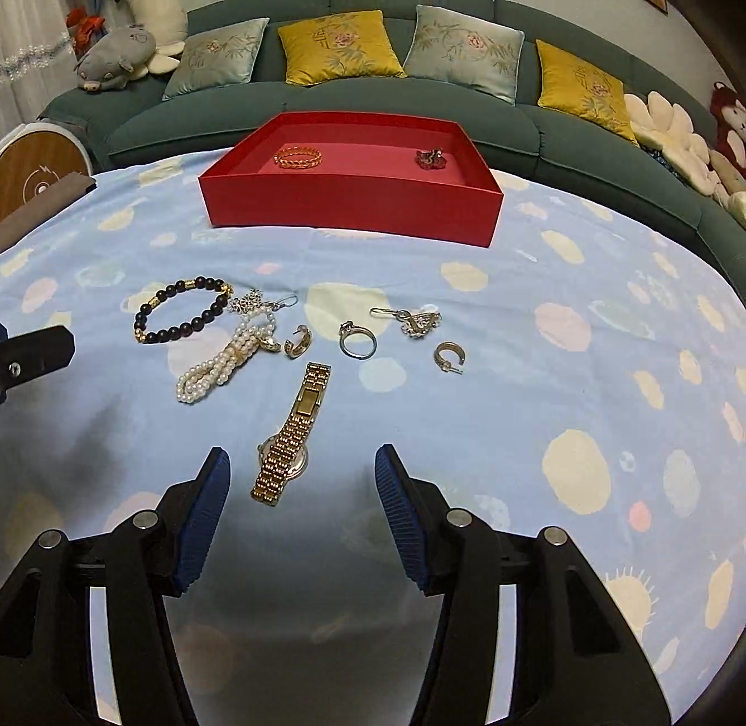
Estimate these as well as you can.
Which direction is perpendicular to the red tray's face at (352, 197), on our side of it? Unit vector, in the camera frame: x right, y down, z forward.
(-0.12, 0.81, -0.57)
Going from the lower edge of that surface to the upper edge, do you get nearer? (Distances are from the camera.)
yep
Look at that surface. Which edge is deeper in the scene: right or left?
left
